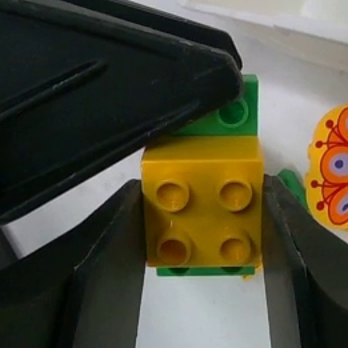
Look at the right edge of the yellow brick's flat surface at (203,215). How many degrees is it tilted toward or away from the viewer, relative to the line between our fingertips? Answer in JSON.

{"direction": "away", "degrees": 1}

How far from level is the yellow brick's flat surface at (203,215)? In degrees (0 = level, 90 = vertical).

50°

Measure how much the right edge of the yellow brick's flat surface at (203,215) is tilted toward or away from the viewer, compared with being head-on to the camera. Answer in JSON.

{"direction": "toward", "degrees": 1}

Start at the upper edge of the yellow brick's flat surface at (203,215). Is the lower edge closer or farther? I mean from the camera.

Farther

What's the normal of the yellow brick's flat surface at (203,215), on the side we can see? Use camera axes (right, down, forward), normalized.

x=-0.07, y=0.28, z=-0.96

